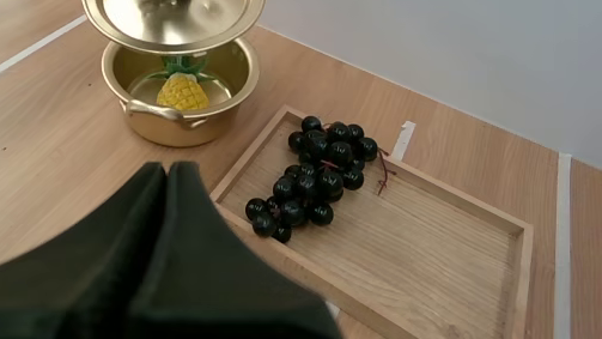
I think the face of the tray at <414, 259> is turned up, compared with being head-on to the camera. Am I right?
Yes

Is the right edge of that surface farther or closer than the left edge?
Farther

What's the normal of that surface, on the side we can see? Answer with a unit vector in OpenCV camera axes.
(0.19, -0.61, -0.77)

